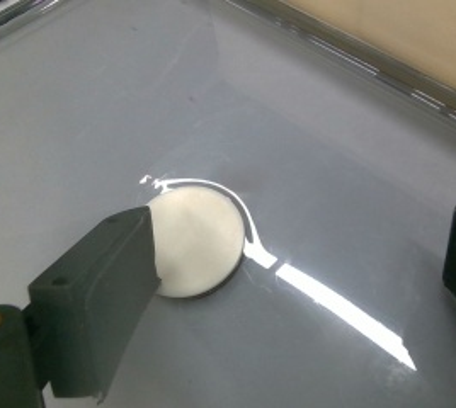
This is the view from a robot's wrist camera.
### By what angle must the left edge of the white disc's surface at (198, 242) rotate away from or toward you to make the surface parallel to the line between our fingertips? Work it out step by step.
Normal (right, down, forward): x=-0.14, y=-0.46, z=-0.88
Line between the fingertips: x=1.00, y=0.01, z=-0.10
Result: Turn it toward me by 3°.

